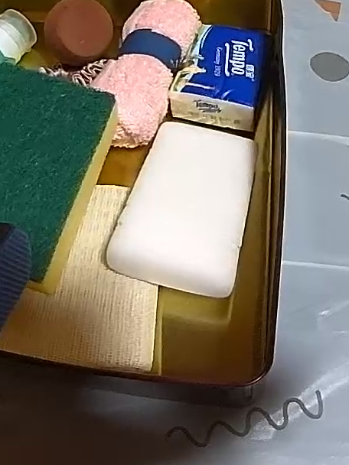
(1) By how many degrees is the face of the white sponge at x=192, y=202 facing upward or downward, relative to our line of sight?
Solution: 39° up.
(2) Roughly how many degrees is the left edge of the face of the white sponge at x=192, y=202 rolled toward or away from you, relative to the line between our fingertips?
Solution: 6° toward.
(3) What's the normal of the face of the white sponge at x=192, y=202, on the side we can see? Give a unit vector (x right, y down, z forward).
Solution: [0.03, -0.57, -0.82]
